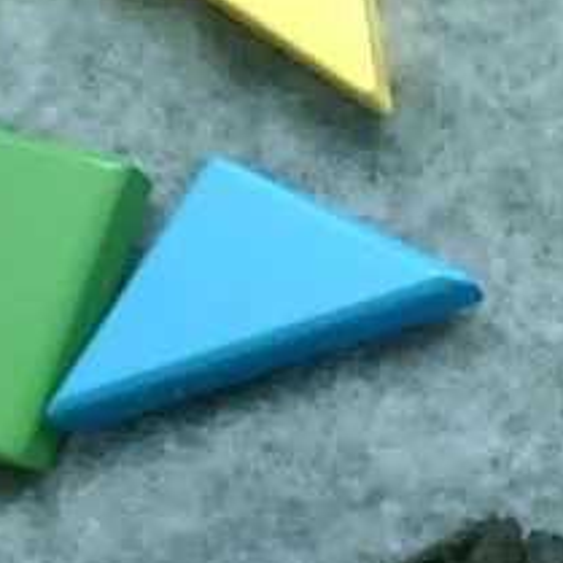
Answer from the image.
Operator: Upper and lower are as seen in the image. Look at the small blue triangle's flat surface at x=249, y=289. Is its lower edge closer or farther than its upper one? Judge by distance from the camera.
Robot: closer
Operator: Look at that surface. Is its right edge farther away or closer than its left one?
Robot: closer
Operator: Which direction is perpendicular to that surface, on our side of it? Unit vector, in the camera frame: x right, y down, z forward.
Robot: (-0.31, -0.24, -0.92)
